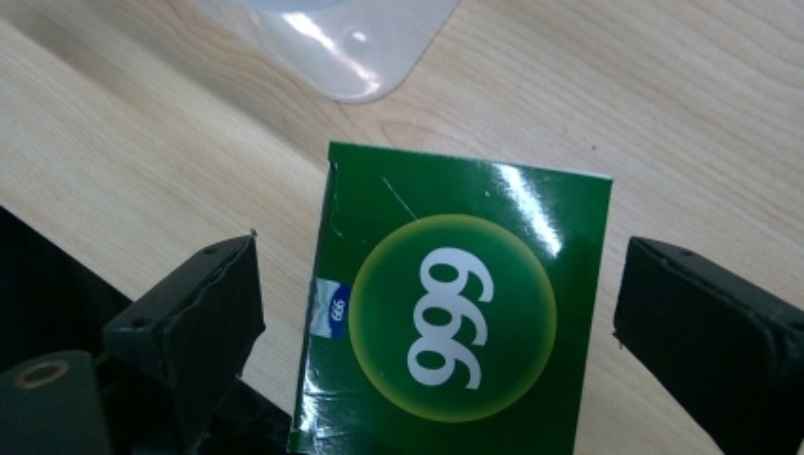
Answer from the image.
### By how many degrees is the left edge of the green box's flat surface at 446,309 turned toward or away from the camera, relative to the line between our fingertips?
Away by 3 degrees.

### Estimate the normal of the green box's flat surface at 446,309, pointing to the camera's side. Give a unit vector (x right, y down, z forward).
(-0.05, -0.03, -1.00)

